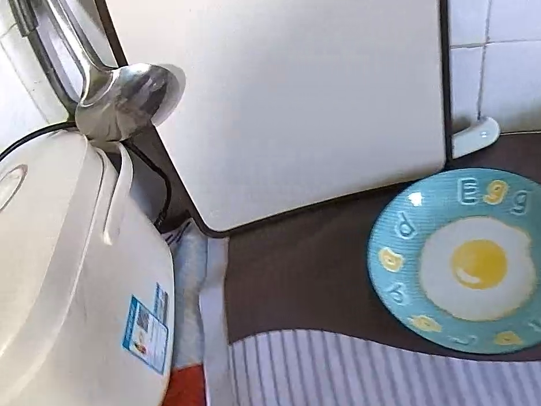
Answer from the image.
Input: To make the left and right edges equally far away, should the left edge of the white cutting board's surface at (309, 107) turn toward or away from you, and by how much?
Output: turn it 4° away from me
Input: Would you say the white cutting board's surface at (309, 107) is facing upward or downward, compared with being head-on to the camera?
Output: down
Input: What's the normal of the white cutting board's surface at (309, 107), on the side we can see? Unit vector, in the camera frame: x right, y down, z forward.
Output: x=0.02, y=0.59, z=-0.81
